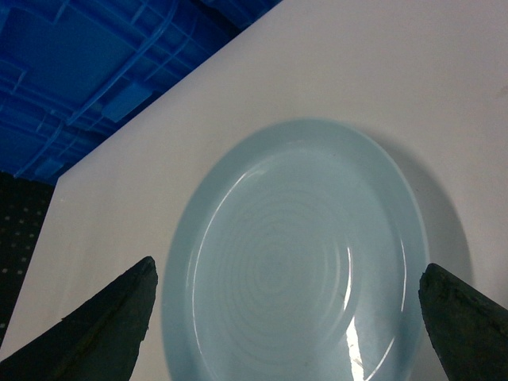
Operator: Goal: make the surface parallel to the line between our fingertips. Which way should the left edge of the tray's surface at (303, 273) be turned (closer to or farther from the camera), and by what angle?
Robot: Turn it closer to the camera by 42°
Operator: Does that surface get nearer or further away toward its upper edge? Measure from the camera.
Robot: Further away
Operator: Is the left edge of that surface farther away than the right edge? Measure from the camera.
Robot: Yep
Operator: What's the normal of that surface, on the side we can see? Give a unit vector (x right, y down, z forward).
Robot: (-0.68, -0.32, -0.66)
